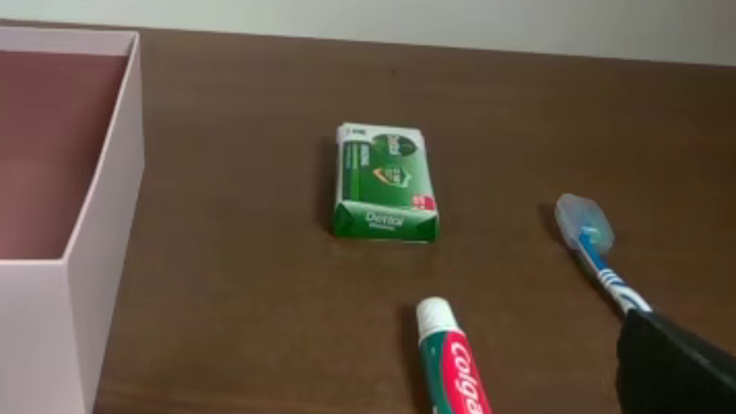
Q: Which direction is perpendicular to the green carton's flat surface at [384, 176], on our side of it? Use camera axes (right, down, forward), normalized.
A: [0.12, -0.76, -0.63]
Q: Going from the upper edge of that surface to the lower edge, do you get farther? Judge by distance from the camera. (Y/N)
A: N
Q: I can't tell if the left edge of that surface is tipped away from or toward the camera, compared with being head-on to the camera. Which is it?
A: Toward.
